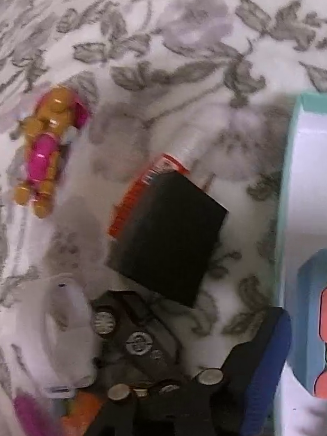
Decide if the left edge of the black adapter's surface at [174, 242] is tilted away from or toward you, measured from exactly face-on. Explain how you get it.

Normal (right, down, forward): x=0.43, y=-0.02, z=-0.90
Result: Toward.

